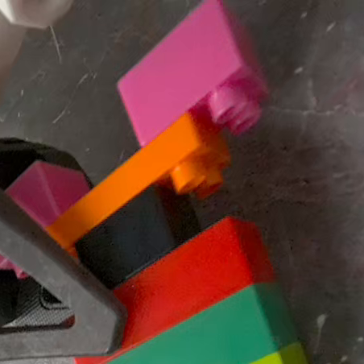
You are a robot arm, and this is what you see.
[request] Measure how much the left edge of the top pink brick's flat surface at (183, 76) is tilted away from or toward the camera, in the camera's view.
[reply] away by 29°
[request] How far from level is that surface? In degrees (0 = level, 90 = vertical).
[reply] 19°
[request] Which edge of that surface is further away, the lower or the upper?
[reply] upper
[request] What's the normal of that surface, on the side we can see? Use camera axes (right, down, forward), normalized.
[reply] (-0.46, -0.19, -0.87)
